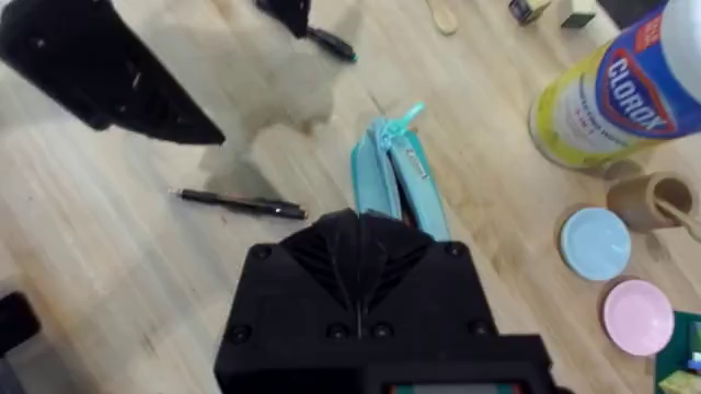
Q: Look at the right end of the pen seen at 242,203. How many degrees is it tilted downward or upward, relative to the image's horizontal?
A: 8° downward
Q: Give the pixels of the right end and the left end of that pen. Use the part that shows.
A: 307,213 and 170,193
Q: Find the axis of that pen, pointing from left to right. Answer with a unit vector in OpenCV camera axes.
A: x=0.99, y=0.15, z=0.05
